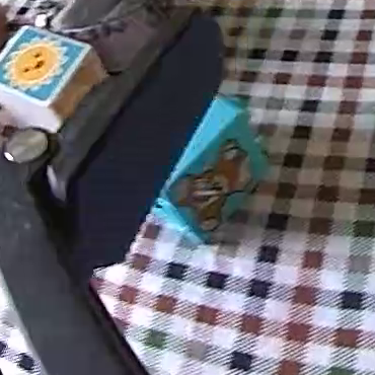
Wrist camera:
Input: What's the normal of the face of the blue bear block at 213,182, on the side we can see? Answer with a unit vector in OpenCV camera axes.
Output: x=0.64, y=0.44, z=-0.63
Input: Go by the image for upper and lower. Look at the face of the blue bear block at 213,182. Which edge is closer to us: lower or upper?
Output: the upper edge
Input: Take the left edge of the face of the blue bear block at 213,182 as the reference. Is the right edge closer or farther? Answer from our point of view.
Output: farther
